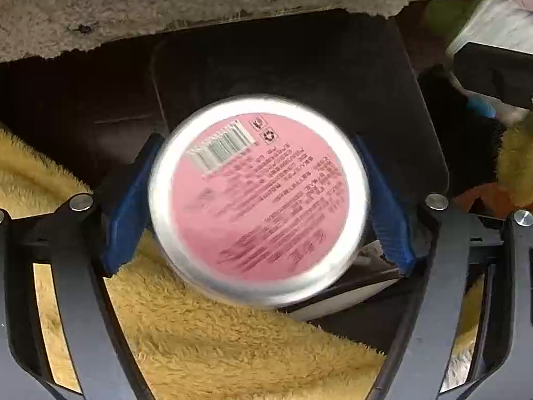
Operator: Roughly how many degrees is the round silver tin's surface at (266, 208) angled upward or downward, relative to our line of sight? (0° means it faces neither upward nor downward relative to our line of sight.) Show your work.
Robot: Normal (right, down, forward): x=0.07, y=-0.19, z=-0.98
Result: up by 9 degrees
